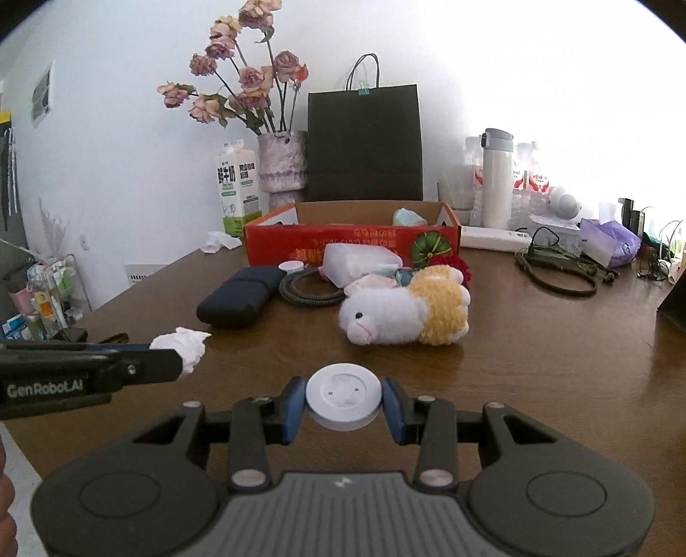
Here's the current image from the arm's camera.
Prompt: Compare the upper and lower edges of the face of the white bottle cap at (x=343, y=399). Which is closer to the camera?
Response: the lower edge

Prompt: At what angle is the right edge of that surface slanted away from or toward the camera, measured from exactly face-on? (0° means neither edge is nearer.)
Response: 1 deg away from the camera

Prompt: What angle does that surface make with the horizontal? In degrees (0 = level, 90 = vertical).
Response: 13 deg

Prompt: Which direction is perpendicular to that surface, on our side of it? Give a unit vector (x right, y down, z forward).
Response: (0.01, -0.81, -0.58)

